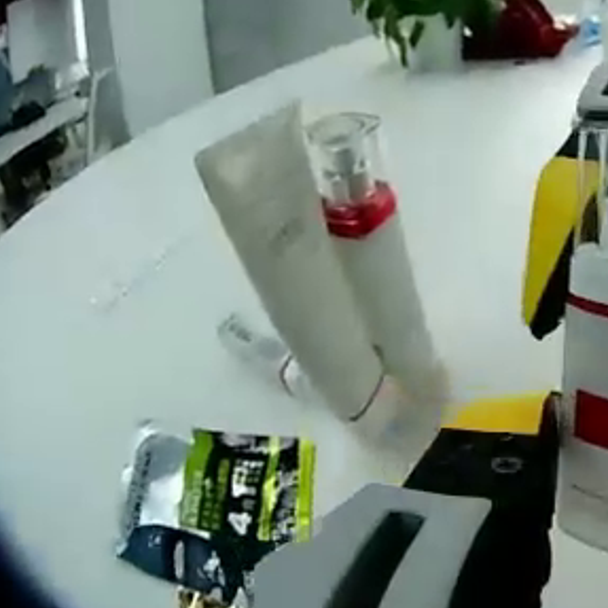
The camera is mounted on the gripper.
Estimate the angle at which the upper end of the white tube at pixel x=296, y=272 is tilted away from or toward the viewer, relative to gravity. away by 2 deg
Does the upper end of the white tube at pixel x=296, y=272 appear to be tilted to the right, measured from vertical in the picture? no
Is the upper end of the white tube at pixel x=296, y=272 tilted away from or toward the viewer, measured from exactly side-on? toward
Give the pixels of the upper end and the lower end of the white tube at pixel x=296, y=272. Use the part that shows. x=244, y=121 and x=373, y=412
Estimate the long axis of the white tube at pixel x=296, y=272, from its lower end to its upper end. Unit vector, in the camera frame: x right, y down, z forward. [-0.37, -0.74, -0.57]
